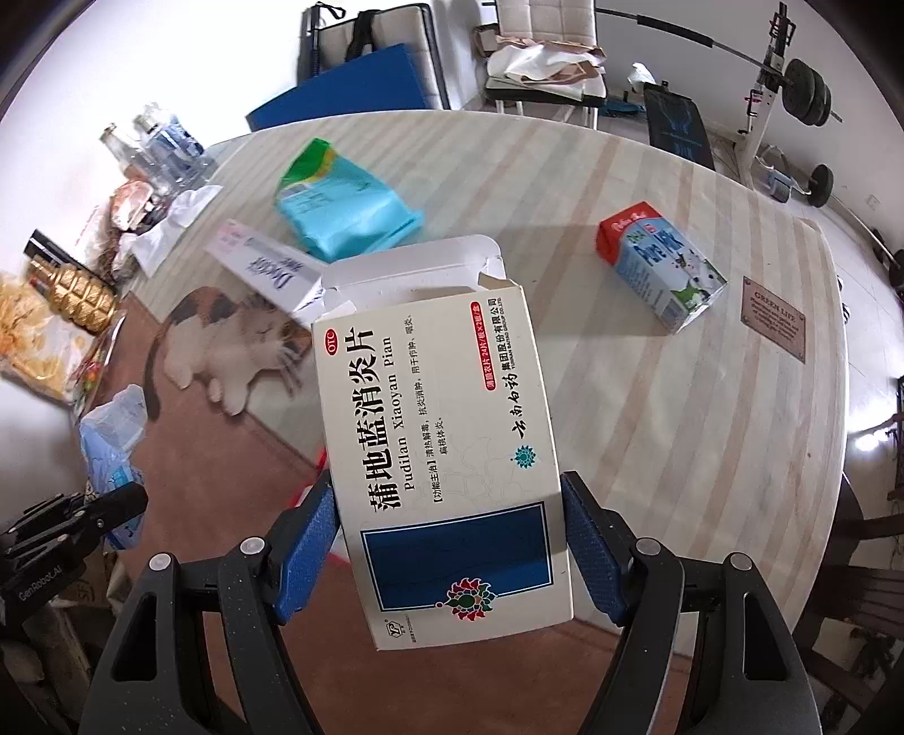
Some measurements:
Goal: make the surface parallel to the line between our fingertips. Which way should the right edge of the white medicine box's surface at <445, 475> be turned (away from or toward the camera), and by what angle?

turn it away from the camera by 1 degree

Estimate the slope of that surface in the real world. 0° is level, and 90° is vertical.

16 degrees

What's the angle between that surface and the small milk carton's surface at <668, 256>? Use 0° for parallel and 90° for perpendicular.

17 degrees

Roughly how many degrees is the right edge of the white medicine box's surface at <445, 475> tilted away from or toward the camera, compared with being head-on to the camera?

toward the camera by 2 degrees

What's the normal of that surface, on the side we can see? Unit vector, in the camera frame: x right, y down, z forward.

x=-0.01, y=-0.17, z=-0.99

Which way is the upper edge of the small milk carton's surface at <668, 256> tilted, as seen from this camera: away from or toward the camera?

away from the camera

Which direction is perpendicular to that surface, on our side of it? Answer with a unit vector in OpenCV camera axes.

x=-0.23, y=-0.36, z=-0.90

